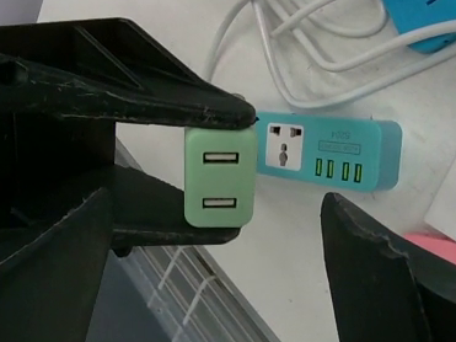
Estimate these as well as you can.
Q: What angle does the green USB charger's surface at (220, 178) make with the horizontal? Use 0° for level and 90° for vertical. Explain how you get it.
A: Normal (right, down, forward): x=0.07, y=0.43, z=-0.90
Up: x=-0.69, y=0.05, z=-0.72
Result: 52 degrees
